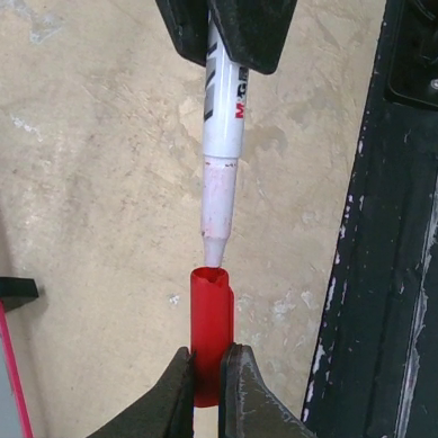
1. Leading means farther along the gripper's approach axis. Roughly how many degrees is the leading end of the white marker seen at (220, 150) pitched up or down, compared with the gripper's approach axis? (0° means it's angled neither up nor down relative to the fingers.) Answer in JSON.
{"direction": "up", "degrees": 62}
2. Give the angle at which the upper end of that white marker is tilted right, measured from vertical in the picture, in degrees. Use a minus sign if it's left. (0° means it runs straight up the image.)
3
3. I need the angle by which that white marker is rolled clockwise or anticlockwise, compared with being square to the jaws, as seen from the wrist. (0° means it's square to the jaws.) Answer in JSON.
{"direction": "clockwise", "degrees": 4}
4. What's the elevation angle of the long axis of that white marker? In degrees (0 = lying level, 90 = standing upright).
35°
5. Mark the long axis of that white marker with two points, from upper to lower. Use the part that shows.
(228, 22) and (214, 266)
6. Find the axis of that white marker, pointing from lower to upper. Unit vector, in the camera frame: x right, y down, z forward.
(0.06, -0.97, -0.24)
